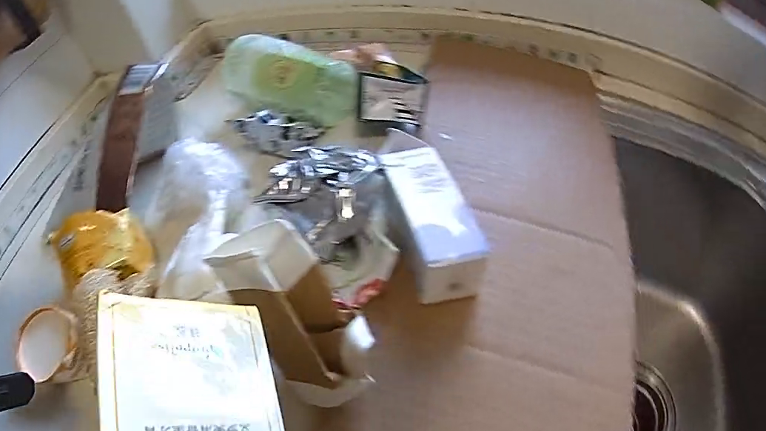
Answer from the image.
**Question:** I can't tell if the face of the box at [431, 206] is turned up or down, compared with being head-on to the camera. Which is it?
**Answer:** Up.

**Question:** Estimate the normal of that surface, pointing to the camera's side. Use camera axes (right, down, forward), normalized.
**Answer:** x=-0.02, y=-0.68, z=-0.73

